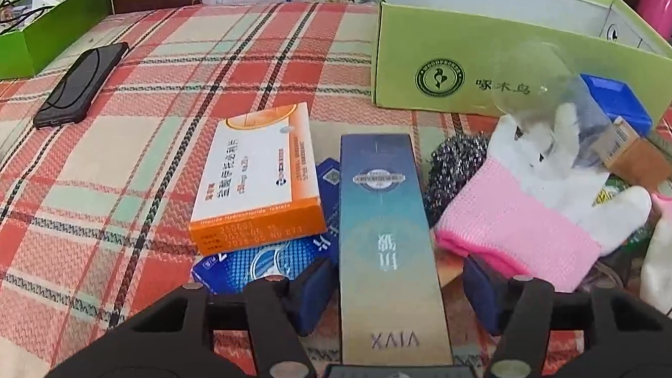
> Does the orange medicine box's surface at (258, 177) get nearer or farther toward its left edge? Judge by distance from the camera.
farther
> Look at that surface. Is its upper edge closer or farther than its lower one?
farther
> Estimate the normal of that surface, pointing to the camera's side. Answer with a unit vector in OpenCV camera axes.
x=-0.12, y=-0.76, z=-0.64
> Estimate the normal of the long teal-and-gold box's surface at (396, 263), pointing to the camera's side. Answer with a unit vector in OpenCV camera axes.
x=-0.07, y=-0.69, z=-0.72
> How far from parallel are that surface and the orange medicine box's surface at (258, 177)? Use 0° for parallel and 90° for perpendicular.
7°
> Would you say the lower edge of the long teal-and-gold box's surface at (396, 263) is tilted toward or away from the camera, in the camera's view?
toward
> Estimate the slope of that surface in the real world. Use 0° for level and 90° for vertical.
3°
